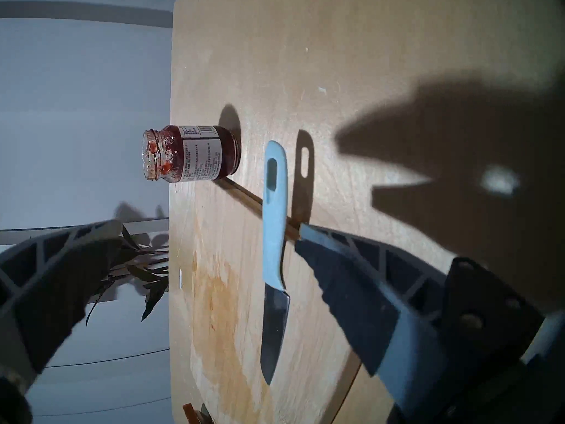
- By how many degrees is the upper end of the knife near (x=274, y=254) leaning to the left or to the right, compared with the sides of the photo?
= 1 degree right.
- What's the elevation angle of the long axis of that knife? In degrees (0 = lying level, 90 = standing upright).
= 3 degrees.
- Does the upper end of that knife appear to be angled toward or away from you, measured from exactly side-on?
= Toward.
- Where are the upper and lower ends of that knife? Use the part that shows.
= (x=273, y=140) and (x=269, y=384)
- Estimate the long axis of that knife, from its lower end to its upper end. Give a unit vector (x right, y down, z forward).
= x=0.02, y=-0.94, z=-0.34
